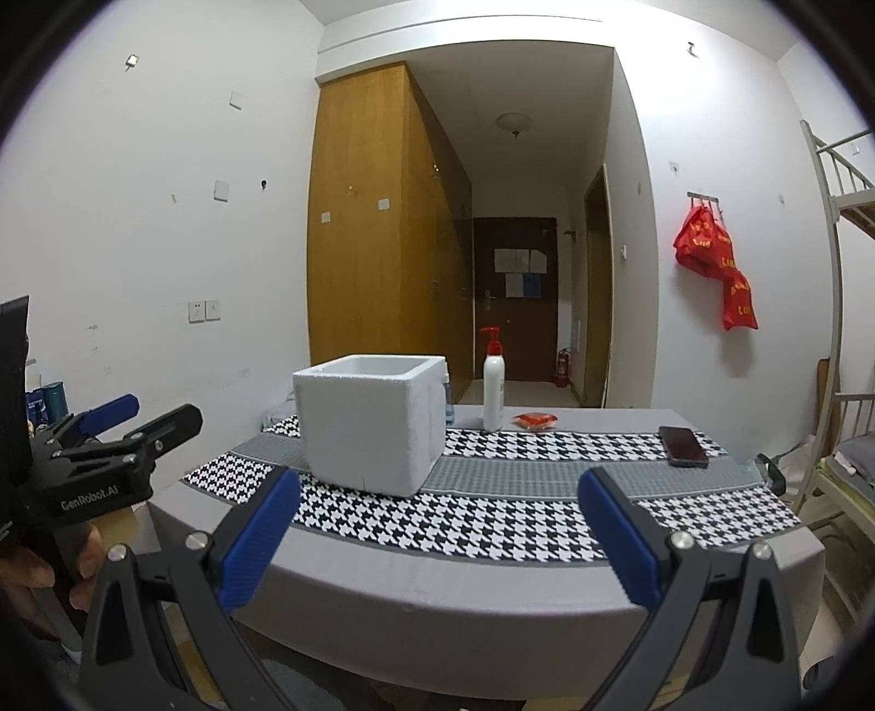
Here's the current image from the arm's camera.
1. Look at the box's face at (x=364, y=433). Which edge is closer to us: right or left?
Right.
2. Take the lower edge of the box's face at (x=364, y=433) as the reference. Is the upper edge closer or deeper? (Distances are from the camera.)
Closer.
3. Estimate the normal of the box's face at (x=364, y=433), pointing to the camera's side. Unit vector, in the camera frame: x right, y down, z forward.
(-0.25, 0.14, -0.96)
